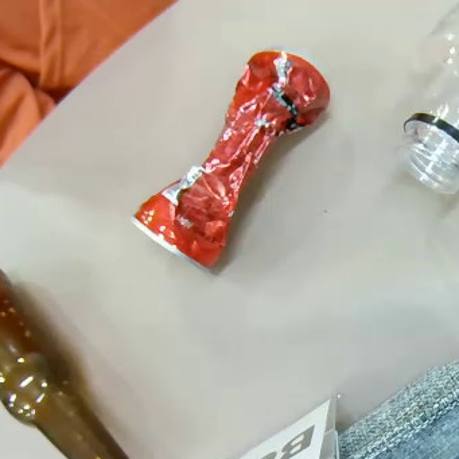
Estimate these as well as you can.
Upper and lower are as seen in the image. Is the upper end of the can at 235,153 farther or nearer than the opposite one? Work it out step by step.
Ends: upper 305,59; lower 171,251
Axis, lower to upper (right, down, forward): [0.53, -0.84, 0.09]
Result: farther
